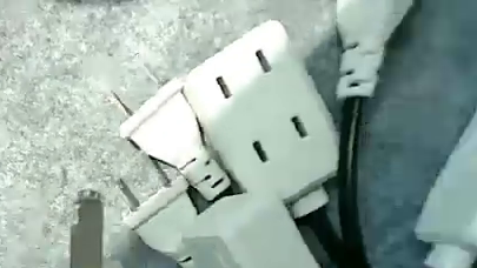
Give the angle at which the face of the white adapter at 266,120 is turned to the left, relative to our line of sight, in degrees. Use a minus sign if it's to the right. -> -22
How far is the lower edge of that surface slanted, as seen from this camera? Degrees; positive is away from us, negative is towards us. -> -7
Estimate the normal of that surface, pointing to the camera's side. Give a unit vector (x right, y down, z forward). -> x=0.33, y=-0.10, z=-0.94
